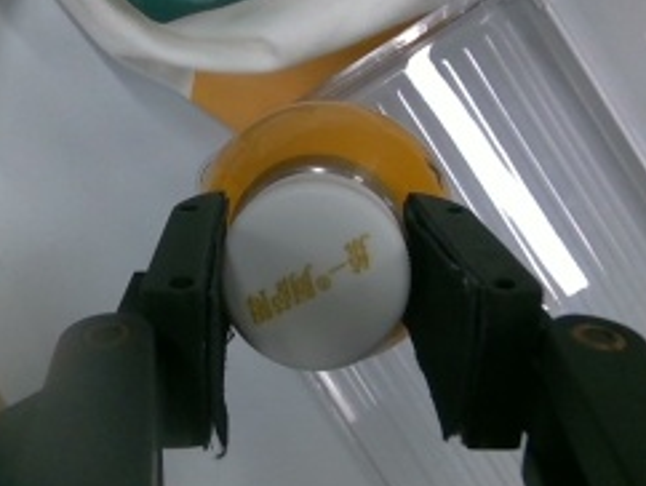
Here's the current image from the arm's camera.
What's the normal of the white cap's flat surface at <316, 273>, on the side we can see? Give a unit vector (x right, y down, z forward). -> (0.06, 0.11, -0.99)
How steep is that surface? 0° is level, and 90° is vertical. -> 5°
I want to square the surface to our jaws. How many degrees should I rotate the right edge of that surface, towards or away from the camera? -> turn it 3° away from the camera
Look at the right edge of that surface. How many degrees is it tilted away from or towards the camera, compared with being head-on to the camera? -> 3° away from the camera
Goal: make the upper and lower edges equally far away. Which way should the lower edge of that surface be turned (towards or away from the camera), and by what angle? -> turn it 9° towards the camera
